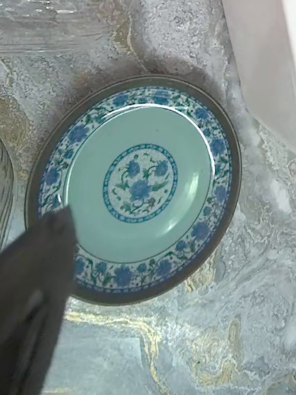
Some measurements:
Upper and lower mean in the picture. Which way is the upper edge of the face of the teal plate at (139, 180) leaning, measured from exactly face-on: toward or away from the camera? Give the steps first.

Normal (right, down, forward): [0.17, 0.33, -0.93]
Result: Toward.

